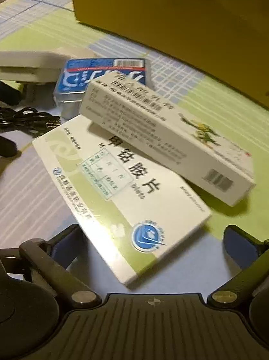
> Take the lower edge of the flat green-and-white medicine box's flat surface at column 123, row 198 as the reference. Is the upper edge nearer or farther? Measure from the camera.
farther
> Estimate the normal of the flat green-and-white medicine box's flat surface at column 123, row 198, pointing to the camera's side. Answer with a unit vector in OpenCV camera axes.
(0.01, -0.44, -0.90)
